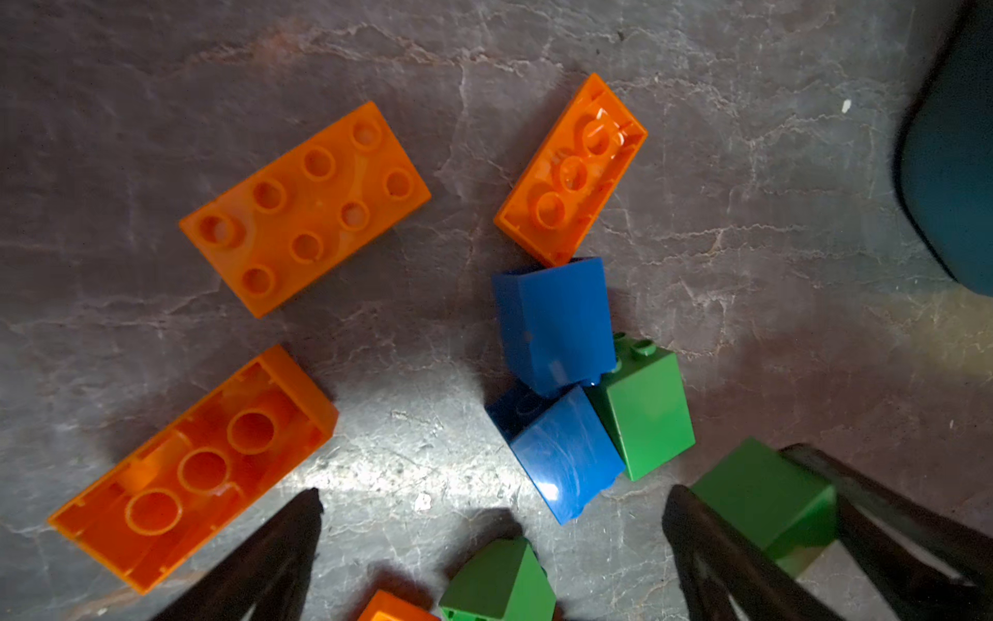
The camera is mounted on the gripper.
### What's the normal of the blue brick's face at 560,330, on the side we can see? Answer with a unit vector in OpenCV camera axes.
(0.26, 0.10, -0.96)

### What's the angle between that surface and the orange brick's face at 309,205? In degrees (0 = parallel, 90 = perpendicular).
2 degrees.

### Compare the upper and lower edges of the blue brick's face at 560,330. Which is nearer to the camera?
Upper.

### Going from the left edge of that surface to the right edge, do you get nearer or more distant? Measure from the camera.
More distant.

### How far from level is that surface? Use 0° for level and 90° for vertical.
2 degrees.

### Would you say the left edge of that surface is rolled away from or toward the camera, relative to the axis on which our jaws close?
Toward.

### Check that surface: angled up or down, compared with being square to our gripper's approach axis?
Up.

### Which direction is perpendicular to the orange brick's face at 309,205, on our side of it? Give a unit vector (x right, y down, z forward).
(0.30, 0.11, -0.95)

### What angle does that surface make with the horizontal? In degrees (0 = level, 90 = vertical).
0 degrees.

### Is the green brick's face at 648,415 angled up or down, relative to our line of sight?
Down.

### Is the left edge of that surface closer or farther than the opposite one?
Closer.

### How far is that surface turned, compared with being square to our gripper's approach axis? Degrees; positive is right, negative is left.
17

